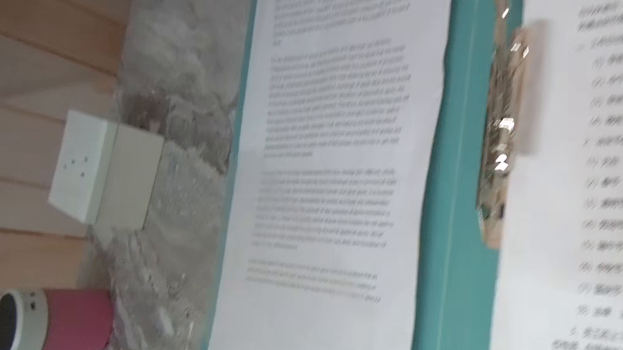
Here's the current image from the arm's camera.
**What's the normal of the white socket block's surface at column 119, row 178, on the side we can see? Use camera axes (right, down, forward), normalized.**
(0.53, 0.18, -0.83)

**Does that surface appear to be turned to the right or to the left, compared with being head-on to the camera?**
To the right

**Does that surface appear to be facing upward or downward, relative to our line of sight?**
Downward

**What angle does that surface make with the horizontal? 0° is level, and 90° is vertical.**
89 deg

